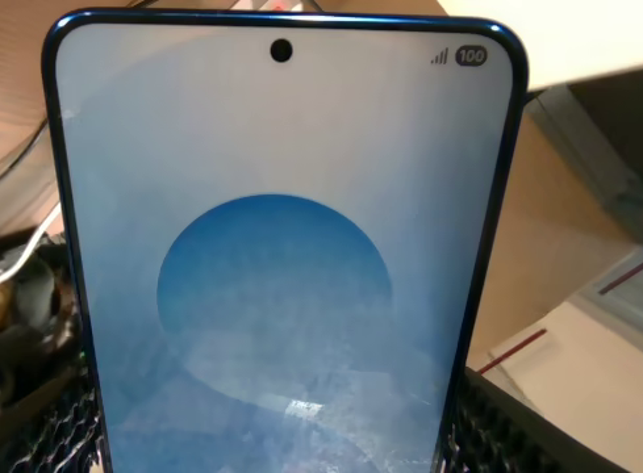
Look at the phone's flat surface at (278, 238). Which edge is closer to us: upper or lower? upper
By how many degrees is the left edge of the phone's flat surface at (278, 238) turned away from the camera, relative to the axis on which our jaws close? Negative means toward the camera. 1
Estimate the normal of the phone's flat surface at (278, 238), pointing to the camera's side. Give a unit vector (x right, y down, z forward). x=0.09, y=0.33, z=-0.94
